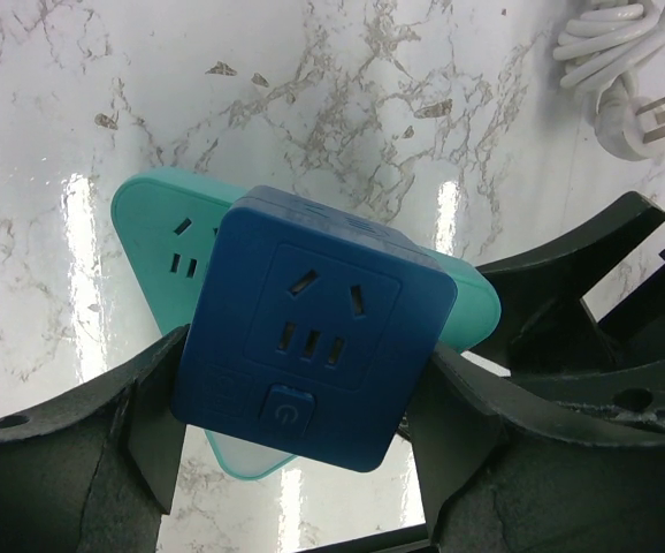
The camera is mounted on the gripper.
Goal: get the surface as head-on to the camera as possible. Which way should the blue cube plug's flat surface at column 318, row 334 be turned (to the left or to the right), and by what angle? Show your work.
Normal (right, down, forward): [0.08, 0.30, -0.95]
Result: turn it 3 deg left

